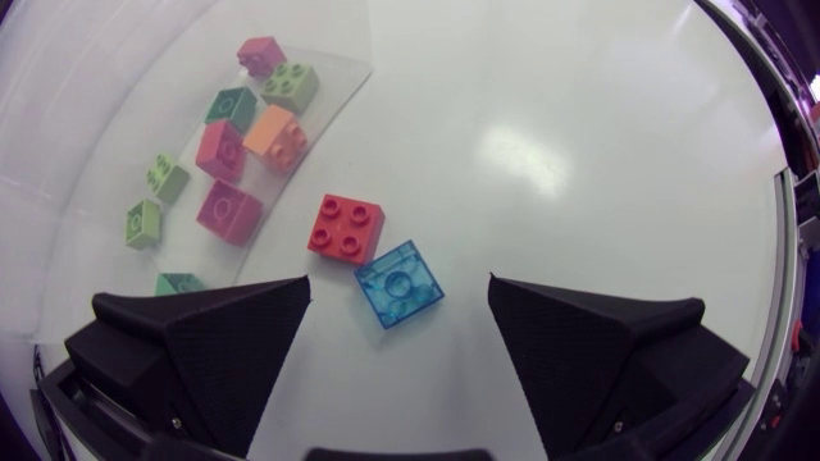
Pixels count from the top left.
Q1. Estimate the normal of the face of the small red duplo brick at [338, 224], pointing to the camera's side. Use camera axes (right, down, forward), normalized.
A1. [-0.03, -0.23, -0.97]

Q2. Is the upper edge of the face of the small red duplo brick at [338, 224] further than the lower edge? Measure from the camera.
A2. Yes.

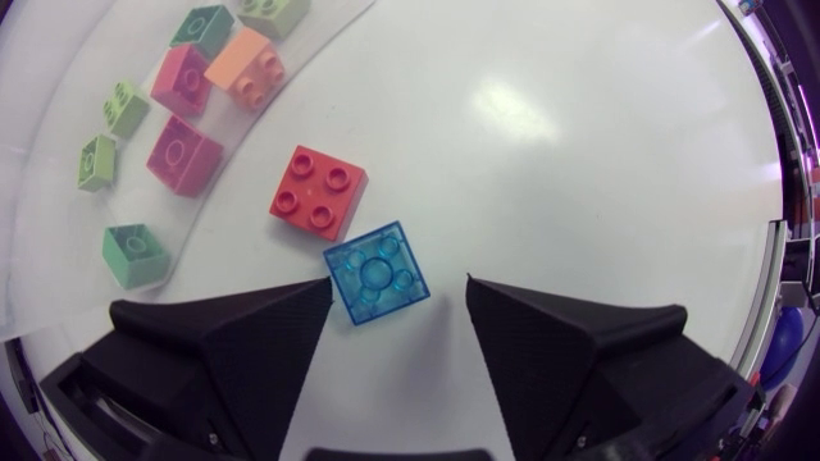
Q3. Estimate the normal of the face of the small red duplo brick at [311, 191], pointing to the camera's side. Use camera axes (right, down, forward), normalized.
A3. [0.07, -0.01, -1.00]

